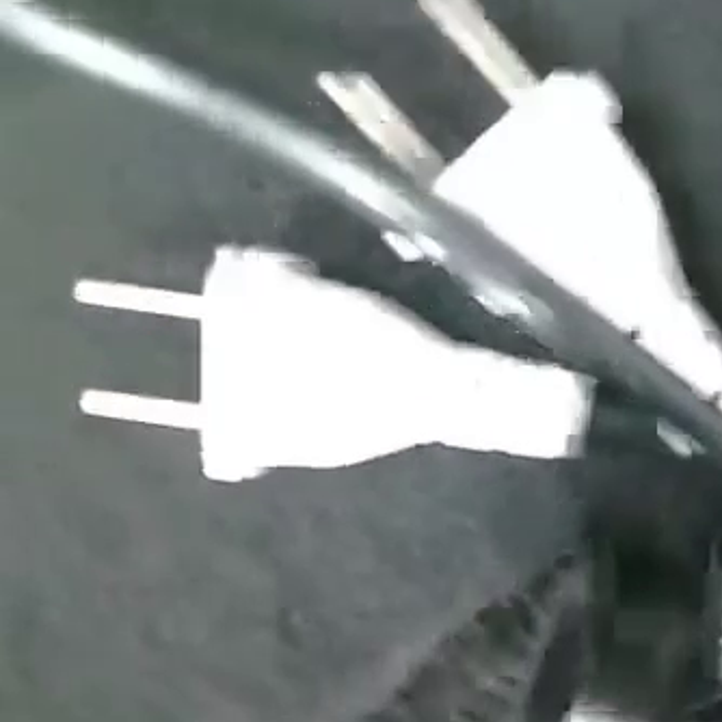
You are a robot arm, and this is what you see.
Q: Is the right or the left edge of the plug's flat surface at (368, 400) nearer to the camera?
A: the right edge
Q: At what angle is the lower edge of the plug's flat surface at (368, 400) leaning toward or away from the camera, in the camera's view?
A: away from the camera by 26 degrees
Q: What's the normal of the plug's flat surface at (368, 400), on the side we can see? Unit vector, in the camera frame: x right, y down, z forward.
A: [-0.23, 0.39, -0.89]
